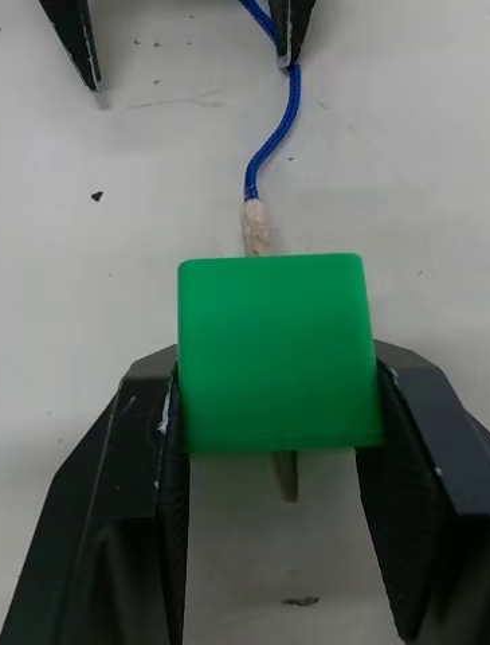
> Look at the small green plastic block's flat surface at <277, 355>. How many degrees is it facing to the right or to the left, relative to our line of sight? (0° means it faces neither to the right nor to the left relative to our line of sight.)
Right by 4 degrees
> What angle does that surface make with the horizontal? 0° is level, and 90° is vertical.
4 degrees
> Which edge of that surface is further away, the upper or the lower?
Upper
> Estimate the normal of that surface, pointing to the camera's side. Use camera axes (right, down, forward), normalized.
x=0.02, y=-0.21, z=-0.98
